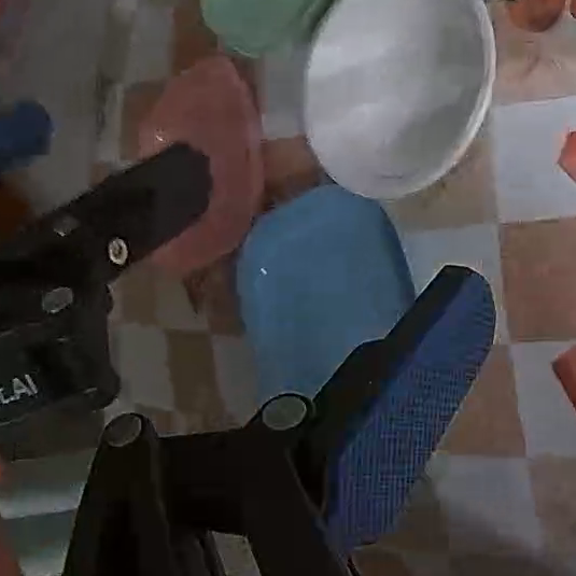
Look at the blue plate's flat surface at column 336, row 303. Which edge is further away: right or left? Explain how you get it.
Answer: Normal (right, down, forward): (-0.65, 0.05, -0.76)
Result: left
